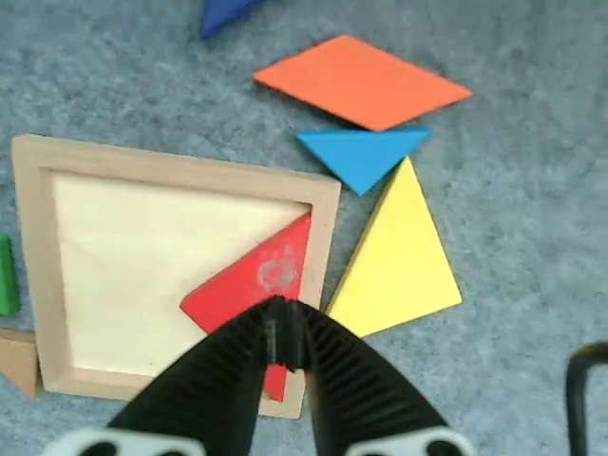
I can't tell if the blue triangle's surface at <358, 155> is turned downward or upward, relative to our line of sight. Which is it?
downward
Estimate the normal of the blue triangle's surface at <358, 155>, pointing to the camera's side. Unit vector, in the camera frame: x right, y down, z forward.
[-0.04, 0.36, -0.93]
